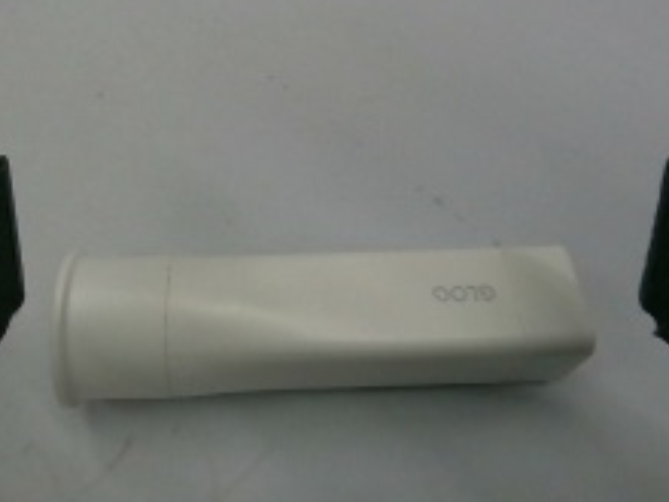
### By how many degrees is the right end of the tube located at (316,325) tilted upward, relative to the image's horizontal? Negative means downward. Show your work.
Ends: right (590,313); left (54,335)
Result: 2

